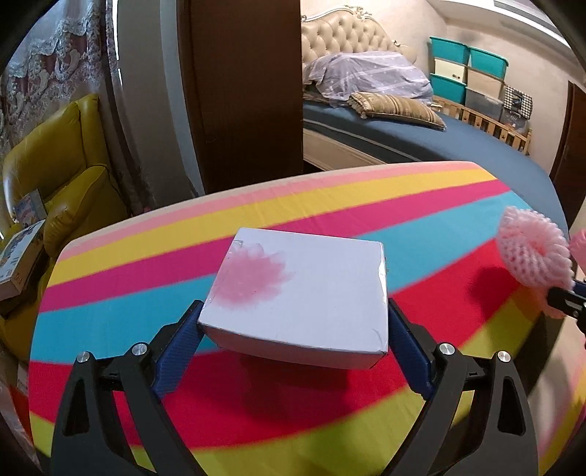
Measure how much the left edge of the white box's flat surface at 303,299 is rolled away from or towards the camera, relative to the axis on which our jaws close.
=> 4 deg away
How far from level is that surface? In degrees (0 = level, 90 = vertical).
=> 3 deg
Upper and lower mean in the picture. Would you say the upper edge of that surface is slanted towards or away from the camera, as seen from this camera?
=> away
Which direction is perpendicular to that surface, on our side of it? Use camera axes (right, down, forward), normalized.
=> [-0.06, -0.68, -0.73]
